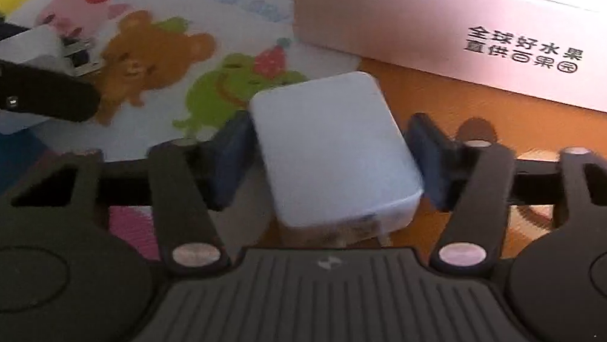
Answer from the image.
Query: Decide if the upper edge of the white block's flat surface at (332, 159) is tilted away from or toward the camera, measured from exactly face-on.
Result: away
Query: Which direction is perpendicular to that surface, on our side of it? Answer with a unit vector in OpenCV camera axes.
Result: (-0.07, -0.49, -0.87)
